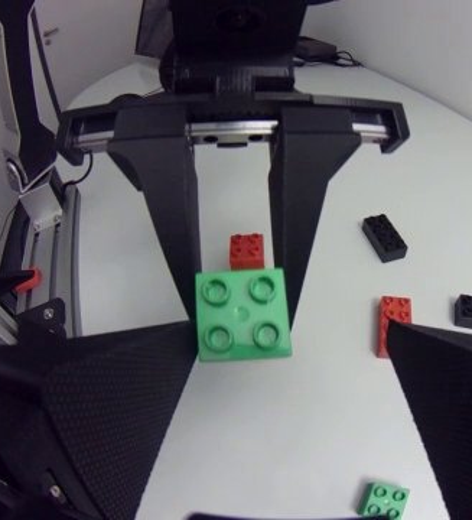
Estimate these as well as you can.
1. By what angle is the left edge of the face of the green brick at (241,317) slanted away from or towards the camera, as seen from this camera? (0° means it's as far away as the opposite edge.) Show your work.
Normal (right, down, forward): [-0.03, -0.23, -0.97]
Result: 1 degree away from the camera.
